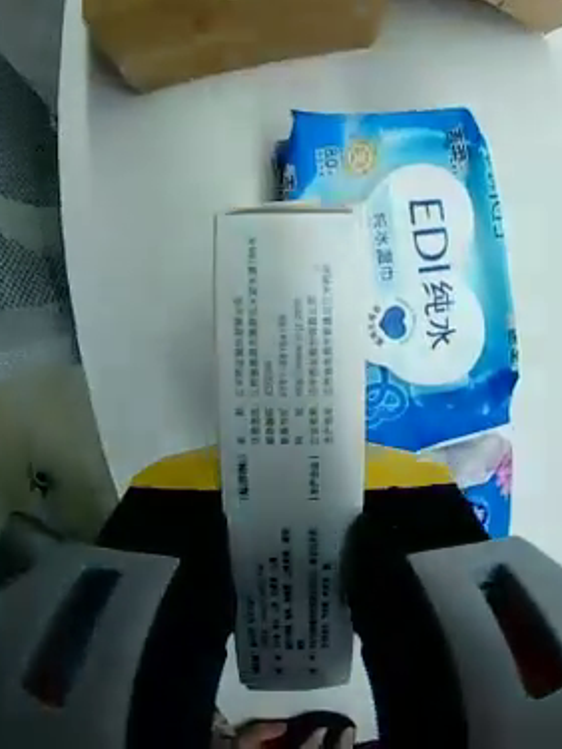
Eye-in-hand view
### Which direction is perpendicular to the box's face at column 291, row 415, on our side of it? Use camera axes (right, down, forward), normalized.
x=-0.04, y=0.13, z=-0.99

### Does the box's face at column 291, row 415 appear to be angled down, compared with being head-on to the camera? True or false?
true

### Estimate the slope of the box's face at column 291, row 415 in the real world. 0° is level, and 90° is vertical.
5 deg

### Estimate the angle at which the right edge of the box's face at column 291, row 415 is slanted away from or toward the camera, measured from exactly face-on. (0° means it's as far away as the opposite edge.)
1 deg toward

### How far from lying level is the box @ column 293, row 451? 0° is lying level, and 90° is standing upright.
5 deg

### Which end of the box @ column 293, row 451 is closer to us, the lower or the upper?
upper

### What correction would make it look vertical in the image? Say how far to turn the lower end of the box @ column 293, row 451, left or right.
0 deg

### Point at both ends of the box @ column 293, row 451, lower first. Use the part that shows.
column 292, row 688 and column 294, row 205

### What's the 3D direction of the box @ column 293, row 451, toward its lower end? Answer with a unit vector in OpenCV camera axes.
x=0.00, y=0.99, z=0.13

